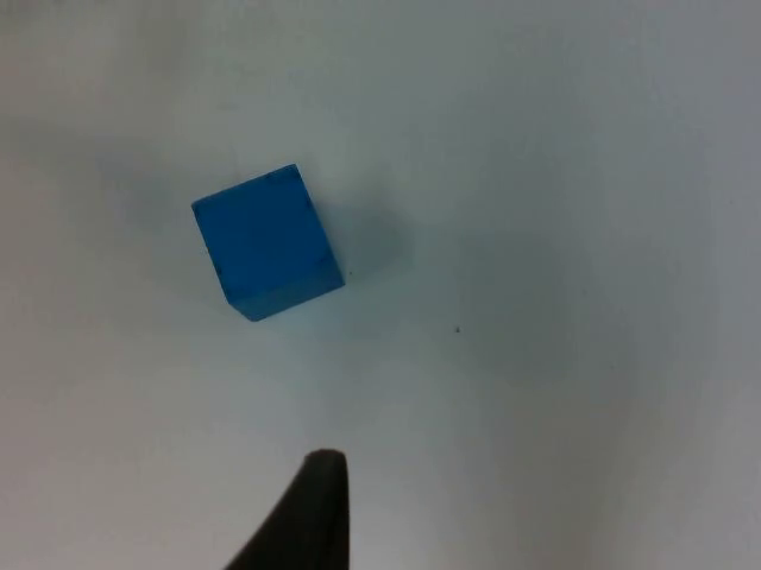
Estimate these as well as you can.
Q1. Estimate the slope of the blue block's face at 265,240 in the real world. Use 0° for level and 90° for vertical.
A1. 1°

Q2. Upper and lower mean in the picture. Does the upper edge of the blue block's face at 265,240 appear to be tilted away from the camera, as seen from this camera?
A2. yes

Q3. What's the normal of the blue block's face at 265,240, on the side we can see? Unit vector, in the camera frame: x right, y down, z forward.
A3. x=-0.04, y=-0.23, z=-0.97

